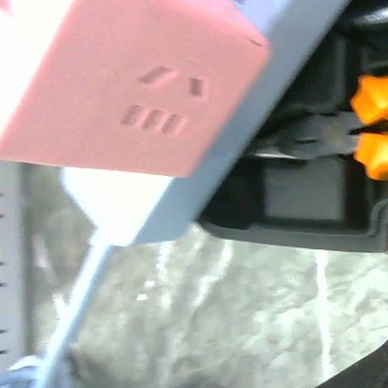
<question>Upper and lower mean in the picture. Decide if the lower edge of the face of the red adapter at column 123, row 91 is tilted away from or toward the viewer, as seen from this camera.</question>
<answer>Away.</answer>
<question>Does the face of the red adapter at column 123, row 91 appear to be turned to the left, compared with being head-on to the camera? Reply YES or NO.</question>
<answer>NO</answer>
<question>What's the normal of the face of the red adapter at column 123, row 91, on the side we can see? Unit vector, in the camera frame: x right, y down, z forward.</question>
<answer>x=0.47, y=0.65, z=-0.60</answer>
